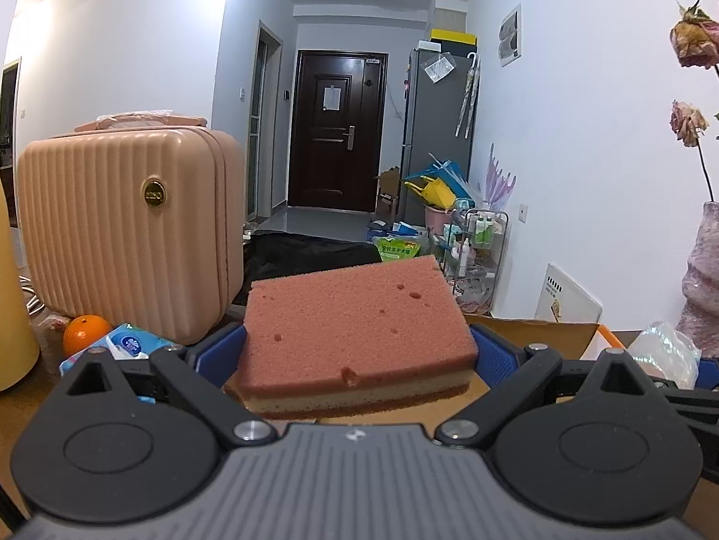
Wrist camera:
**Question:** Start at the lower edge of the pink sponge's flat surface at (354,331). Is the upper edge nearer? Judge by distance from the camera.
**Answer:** no

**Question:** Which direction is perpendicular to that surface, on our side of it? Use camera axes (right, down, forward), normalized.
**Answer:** [-0.07, -0.78, -0.62]

